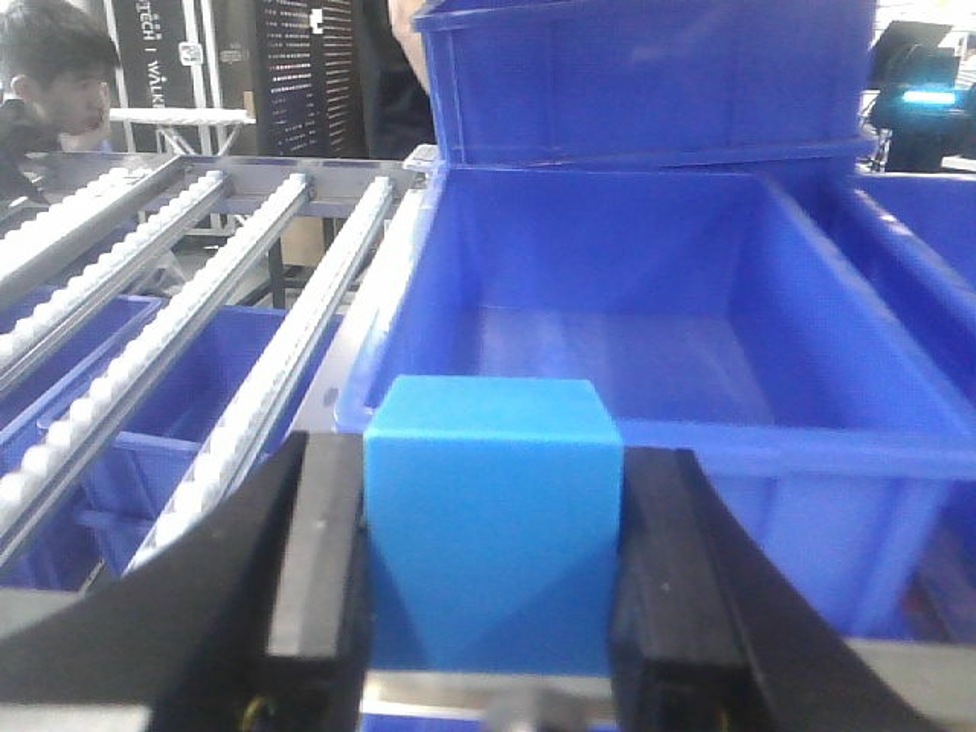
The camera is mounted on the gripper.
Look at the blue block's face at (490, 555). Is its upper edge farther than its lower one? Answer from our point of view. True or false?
false
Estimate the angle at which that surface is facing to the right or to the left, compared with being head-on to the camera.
to the right by 2°
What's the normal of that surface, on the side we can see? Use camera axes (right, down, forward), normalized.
(0.02, 0.41, -0.91)
